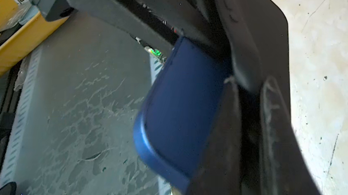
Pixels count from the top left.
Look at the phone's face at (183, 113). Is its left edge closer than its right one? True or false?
True
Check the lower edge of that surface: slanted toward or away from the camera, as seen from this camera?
Toward
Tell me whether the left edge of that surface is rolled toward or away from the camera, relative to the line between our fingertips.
Toward
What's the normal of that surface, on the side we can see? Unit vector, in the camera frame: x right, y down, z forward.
(0.48, -0.41, -0.77)
